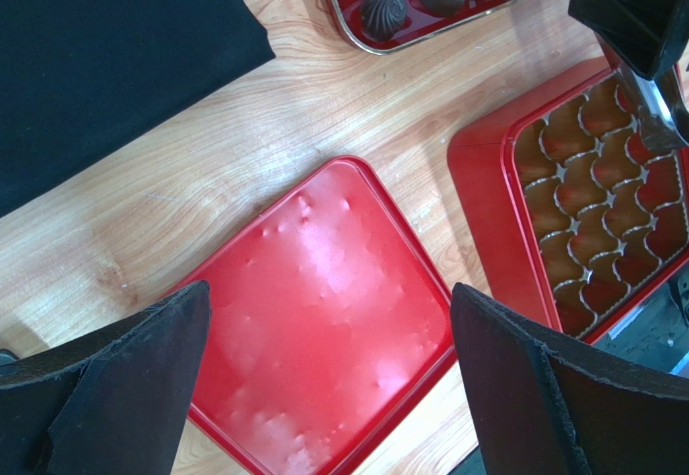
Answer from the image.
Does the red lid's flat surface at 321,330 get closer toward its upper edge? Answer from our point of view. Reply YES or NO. YES
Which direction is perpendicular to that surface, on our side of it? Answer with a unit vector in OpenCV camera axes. x=0.43, y=0.13, z=-0.89
